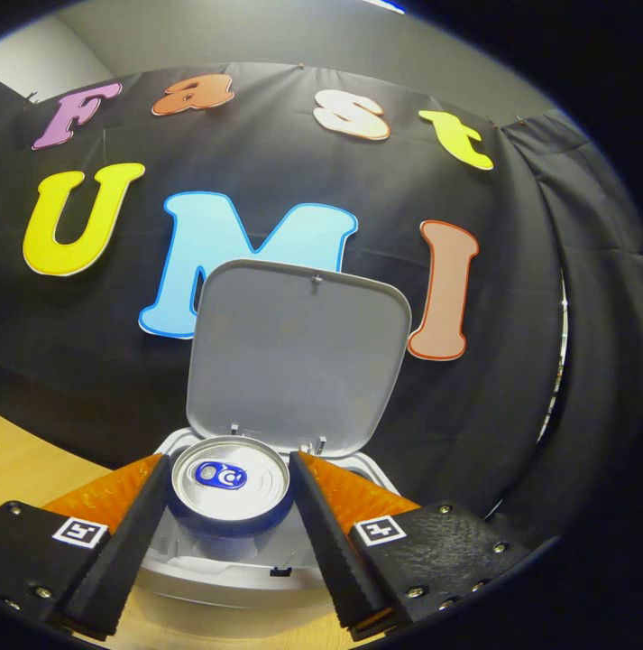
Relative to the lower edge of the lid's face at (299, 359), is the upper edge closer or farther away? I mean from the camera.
Closer.
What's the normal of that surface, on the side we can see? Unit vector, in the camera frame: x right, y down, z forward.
[0.15, 0.20, -0.97]
